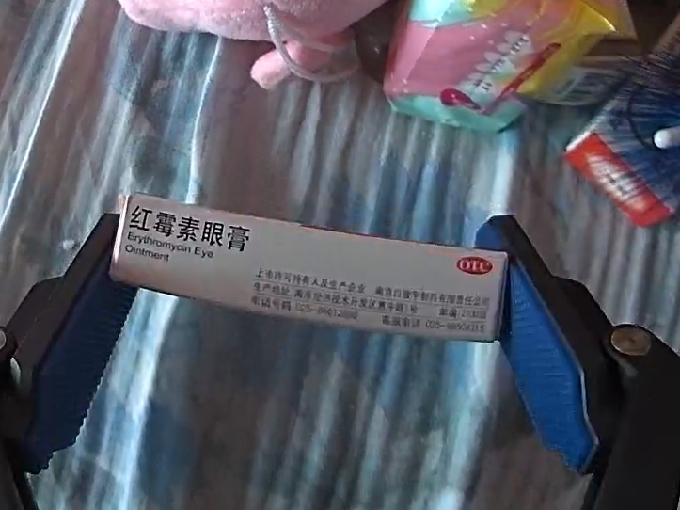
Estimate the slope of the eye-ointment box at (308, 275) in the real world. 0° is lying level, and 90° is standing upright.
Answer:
1 degree
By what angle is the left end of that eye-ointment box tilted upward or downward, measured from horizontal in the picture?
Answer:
upward by 10 degrees
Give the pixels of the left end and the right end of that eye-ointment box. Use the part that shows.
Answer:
(115, 233) and (503, 301)
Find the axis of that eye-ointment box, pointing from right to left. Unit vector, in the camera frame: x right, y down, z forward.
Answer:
[-0.99, -0.17, -0.01]
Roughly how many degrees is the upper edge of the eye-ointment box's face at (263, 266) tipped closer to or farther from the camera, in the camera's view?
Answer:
closer to the camera by 2 degrees
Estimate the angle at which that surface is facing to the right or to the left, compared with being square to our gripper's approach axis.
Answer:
to the left by 4 degrees
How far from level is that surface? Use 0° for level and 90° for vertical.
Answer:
7 degrees
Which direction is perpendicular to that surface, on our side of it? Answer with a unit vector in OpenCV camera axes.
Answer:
[0.00, 0.01, -1.00]
